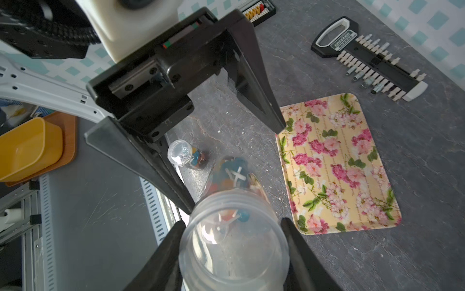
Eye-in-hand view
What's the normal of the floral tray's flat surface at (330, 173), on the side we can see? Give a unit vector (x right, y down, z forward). x=-0.19, y=-0.24, z=-0.95
